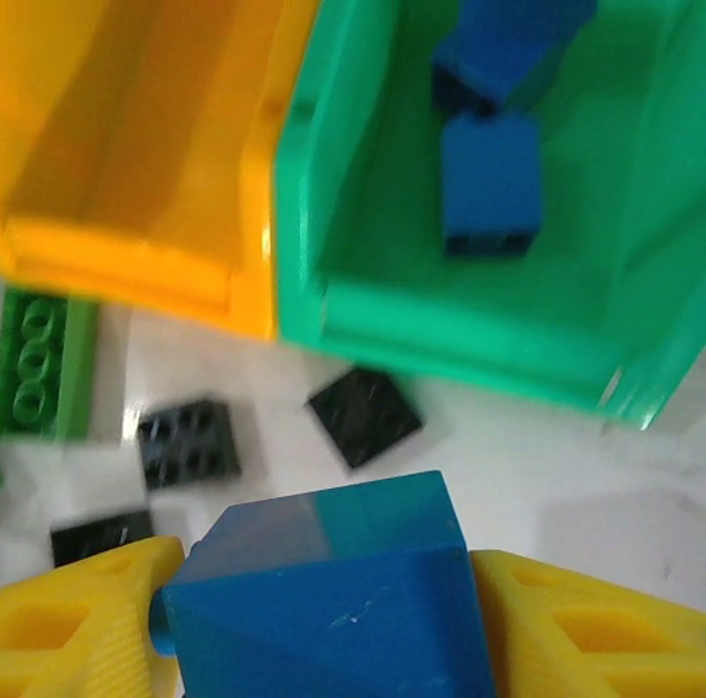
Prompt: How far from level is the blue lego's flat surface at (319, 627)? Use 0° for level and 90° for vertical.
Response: 16 degrees.

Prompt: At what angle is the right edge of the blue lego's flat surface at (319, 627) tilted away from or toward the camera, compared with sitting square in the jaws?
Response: 4 degrees toward.

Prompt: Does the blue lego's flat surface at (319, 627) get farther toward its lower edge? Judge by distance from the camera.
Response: Yes.

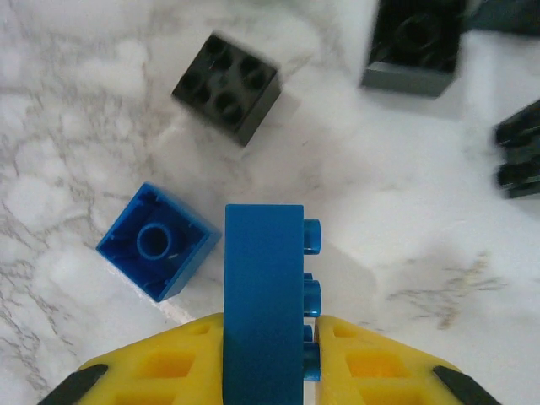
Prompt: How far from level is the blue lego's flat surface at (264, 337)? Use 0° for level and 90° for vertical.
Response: 6 degrees.

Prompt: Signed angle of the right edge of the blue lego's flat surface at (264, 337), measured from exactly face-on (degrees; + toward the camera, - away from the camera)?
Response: 2

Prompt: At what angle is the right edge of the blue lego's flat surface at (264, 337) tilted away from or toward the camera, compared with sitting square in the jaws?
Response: 0 degrees.

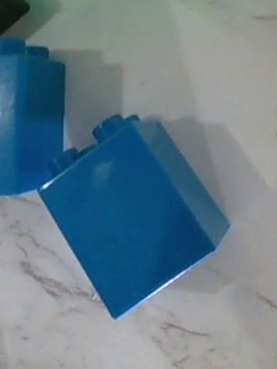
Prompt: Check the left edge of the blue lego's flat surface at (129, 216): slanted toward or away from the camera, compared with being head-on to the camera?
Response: Away.

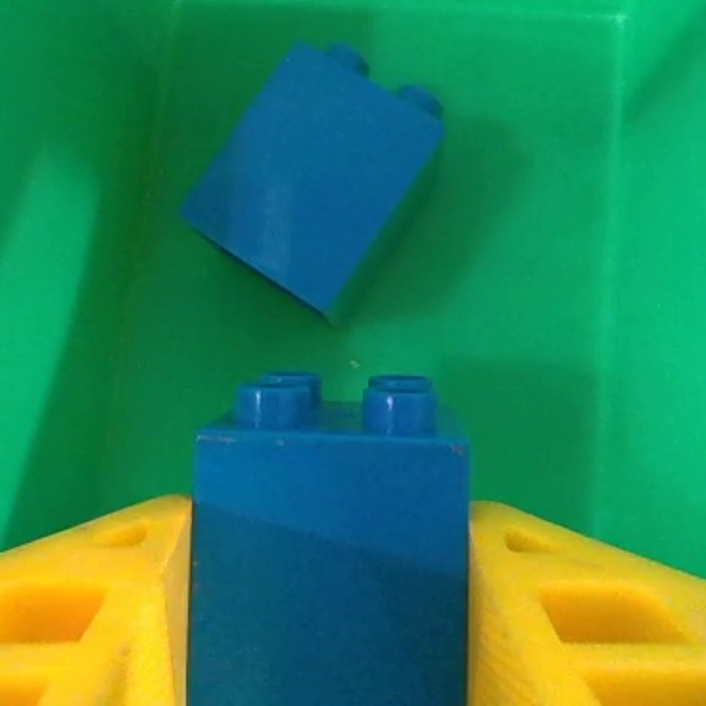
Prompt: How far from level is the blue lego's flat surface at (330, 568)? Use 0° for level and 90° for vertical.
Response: 6 degrees.

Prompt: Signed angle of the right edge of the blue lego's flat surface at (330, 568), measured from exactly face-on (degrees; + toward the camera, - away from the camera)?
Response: 6

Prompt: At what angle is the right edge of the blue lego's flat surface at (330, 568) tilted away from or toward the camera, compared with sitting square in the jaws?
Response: 5 degrees toward.

